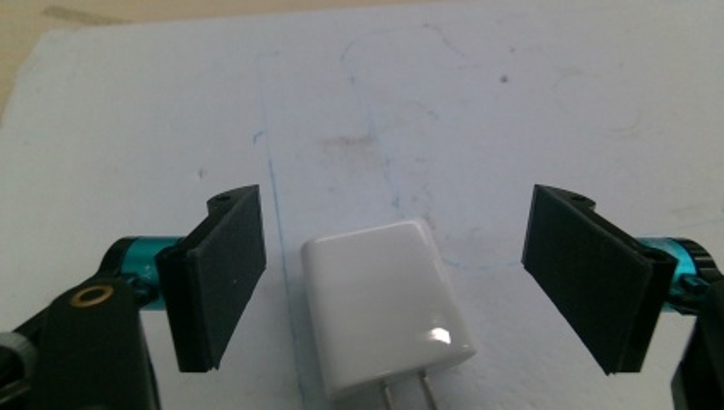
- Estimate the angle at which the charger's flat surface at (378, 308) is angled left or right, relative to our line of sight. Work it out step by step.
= Normal (right, down, forward): x=0.04, y=-0.54, z=-0.84
Result: Right by 5°.
